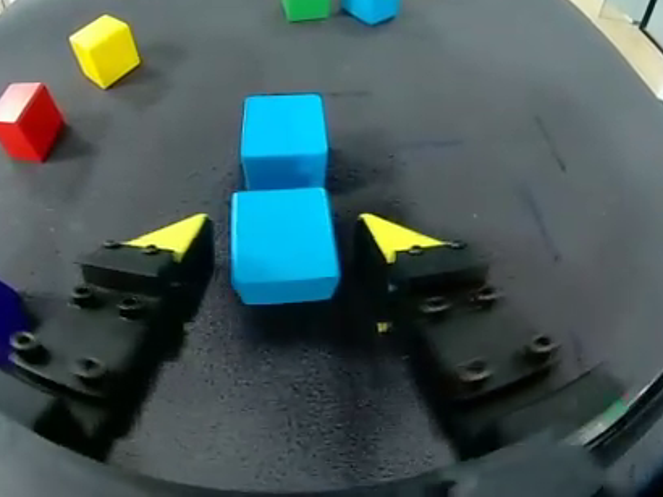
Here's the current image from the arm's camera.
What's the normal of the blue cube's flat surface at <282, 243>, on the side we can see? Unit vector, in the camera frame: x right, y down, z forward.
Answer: x=0.07, y=-0.40, z=-0.91
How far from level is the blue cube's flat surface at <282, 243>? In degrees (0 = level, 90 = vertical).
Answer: 2°
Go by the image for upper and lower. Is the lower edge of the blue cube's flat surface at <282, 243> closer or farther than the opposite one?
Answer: closer
